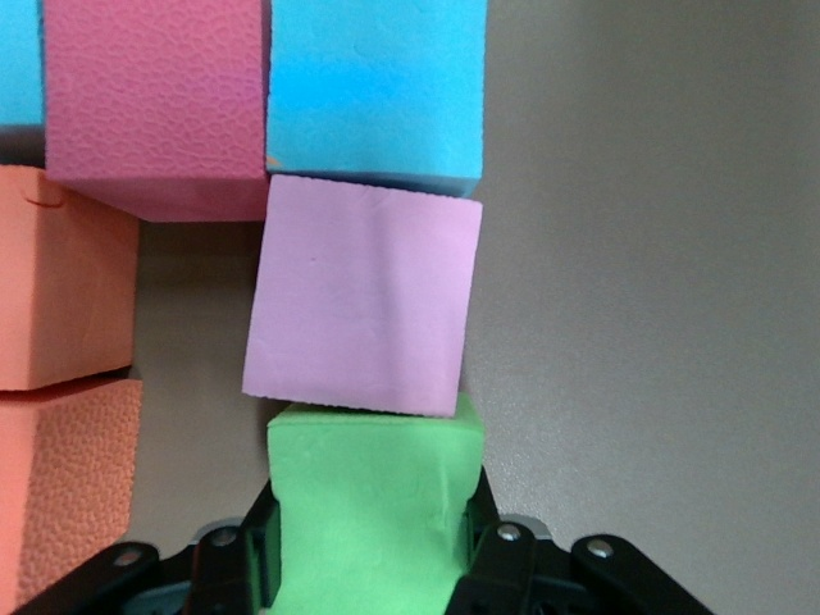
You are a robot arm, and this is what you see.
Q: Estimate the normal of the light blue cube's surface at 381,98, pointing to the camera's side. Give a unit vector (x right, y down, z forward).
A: [0.04, 0.00, -1.00]
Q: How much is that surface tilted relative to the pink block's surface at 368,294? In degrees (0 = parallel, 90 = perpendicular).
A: 1°
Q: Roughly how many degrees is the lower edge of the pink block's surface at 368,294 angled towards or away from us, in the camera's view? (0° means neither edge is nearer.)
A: 3° towards
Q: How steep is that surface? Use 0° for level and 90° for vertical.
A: 1°
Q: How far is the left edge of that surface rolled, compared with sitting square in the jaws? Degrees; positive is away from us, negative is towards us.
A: -3
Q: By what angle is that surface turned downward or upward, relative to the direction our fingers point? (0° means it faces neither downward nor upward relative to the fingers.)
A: 8° up
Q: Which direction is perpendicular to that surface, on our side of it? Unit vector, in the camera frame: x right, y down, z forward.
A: [0.05, -0.02, -1.00]
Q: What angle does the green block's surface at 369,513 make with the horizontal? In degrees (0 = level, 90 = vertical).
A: 2°
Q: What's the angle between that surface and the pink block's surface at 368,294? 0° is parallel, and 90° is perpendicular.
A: 2°
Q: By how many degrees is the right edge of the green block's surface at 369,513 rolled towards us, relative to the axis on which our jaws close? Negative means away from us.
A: -1
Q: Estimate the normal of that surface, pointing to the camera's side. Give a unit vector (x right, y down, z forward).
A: [0.02, 0.00, -1.00]
